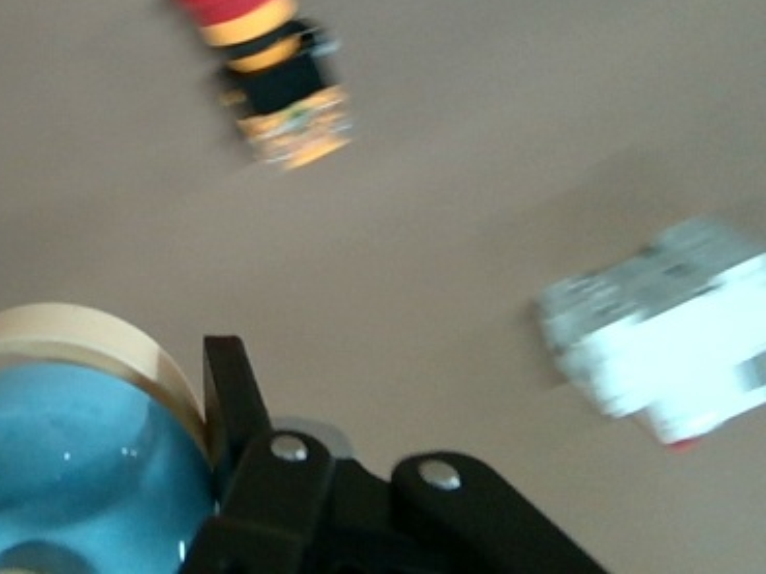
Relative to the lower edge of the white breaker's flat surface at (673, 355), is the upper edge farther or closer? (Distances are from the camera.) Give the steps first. Normal (right, down, forward): (0.35, 0.47, -0.81)
Result: closer
